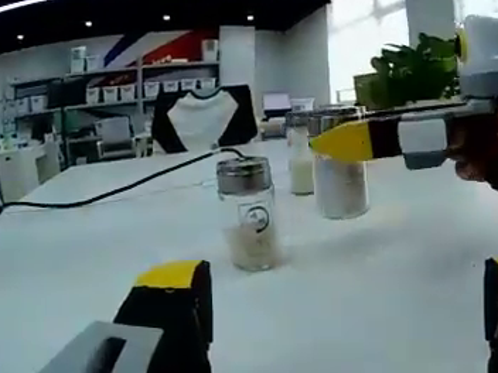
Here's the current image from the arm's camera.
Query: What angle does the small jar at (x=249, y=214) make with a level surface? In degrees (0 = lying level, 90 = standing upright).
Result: 85 degrees
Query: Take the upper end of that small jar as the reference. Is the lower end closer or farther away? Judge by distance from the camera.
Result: farther away
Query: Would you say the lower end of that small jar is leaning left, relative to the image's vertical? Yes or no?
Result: no
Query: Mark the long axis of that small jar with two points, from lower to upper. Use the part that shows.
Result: (x=260, y=270) and (x=241, y=158)
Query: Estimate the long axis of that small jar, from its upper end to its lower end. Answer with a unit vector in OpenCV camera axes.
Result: (0.13, 0.98, 0.16)
